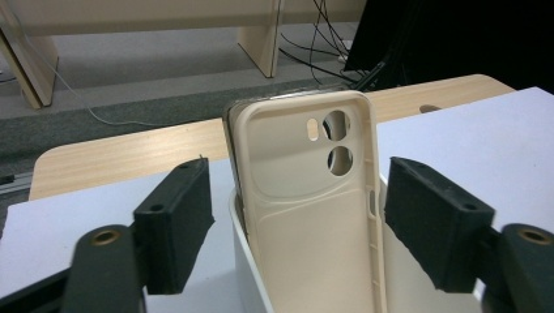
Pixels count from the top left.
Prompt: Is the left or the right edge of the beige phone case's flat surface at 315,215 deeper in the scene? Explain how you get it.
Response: Normal (right, down, forward): x=0.35, y=0.10, z=-0.93
Result: The right edge

